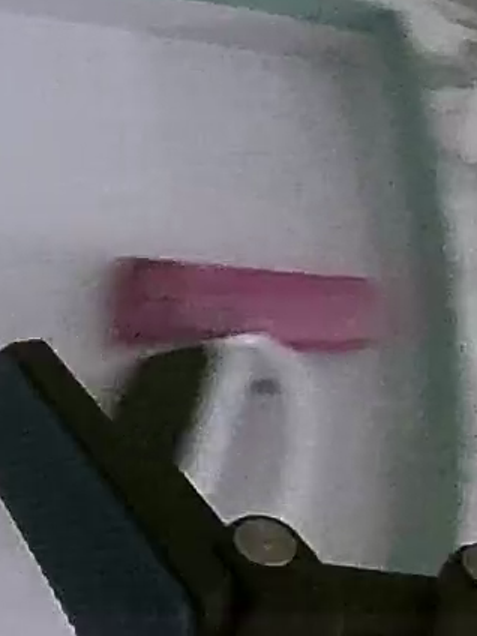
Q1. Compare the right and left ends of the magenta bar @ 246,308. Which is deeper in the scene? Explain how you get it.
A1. Ends: left 106,298; right 384,313
Axis, right to left (right, down, forward): [-0.81, -0.07, -0.58]
Result: right

